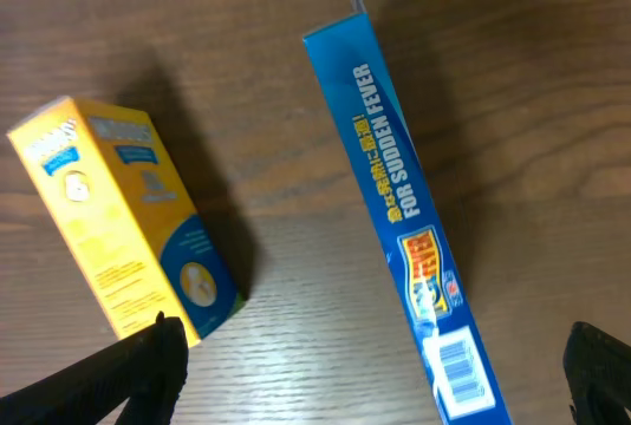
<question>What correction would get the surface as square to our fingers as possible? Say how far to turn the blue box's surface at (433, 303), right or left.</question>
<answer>Turn it right by 3 degrees.</answer>
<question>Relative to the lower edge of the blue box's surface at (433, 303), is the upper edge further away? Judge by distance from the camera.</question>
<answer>No.</answer>
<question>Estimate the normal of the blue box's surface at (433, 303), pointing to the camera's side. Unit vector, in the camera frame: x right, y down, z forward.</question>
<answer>x=-0.21, y=0.12, z=-0.97</answer>
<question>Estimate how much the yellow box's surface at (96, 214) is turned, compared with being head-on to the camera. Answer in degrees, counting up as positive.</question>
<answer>-8</answer>
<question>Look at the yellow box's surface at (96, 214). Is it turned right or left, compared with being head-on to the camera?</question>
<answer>Left.</answer>
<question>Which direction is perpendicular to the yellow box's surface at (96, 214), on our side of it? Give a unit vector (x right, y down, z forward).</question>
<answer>x=-0.22, y=0.10, z=-0.97</answer>
